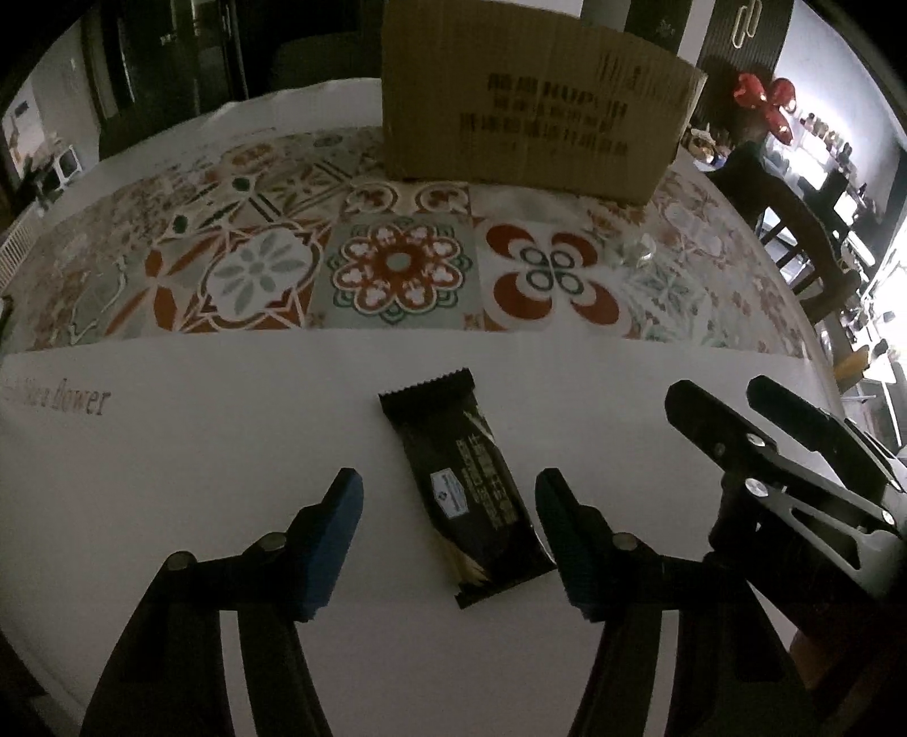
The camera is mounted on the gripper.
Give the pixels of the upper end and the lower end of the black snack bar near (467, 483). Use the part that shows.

(424, 377) and (512, 588)

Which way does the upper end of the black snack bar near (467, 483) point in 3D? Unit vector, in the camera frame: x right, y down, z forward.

x=-0.37, y=-0.80, z=0.48

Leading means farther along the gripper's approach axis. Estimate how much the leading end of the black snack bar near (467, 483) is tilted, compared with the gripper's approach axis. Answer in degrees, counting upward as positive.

46

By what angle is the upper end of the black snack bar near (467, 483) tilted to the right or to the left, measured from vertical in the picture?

to the left by 23°

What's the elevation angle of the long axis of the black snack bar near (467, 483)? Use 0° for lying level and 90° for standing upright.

2°

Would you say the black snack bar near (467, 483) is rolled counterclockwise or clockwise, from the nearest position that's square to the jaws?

counterclockwise

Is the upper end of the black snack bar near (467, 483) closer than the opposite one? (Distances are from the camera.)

no

